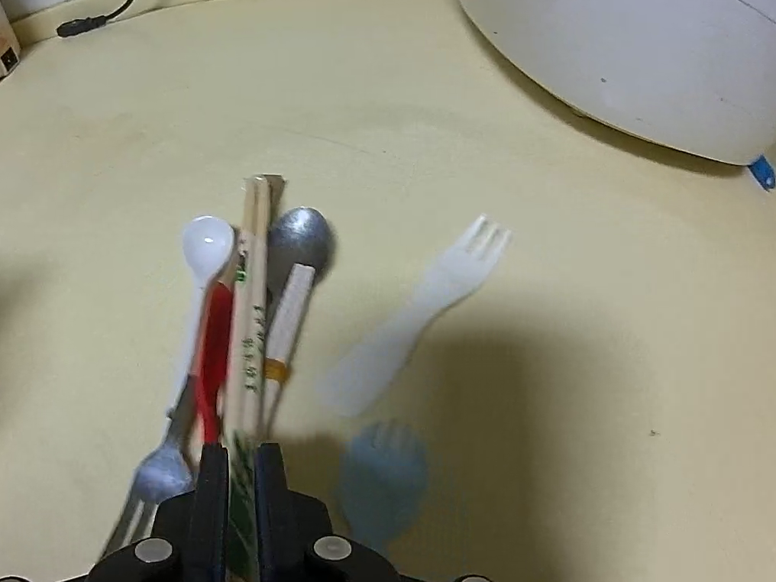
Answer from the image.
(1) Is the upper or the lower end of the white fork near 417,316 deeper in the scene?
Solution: the upper end
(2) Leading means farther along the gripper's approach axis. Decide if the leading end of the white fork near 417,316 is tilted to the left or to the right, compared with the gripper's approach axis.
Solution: to the right
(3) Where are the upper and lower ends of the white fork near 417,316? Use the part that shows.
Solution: 501,223 and 327,406
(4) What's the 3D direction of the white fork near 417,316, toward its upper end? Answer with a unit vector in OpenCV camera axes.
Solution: x=0.63, y=-0.60, z=0.50
